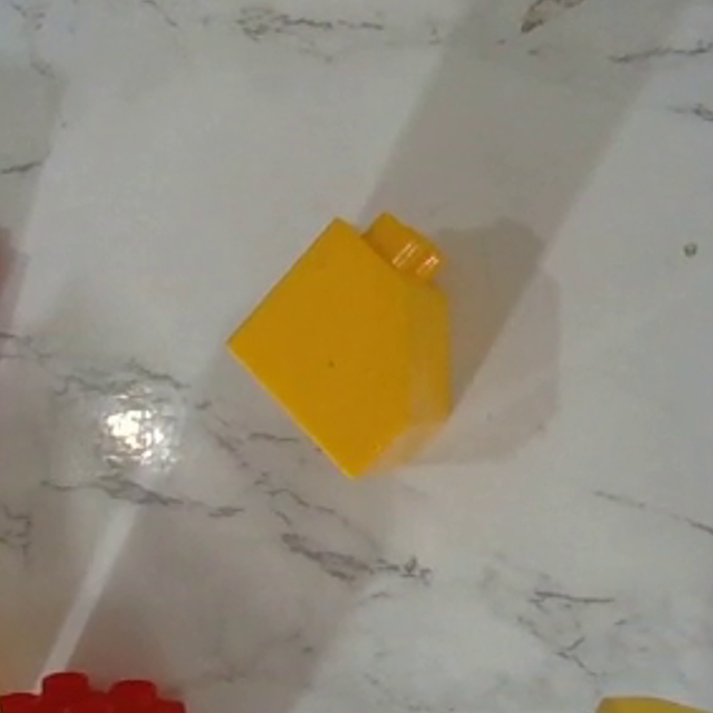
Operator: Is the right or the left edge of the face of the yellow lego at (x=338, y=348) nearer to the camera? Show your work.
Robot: Normal (right, down, forward): (-0.28, -0.03, -0.96)
Result: Right
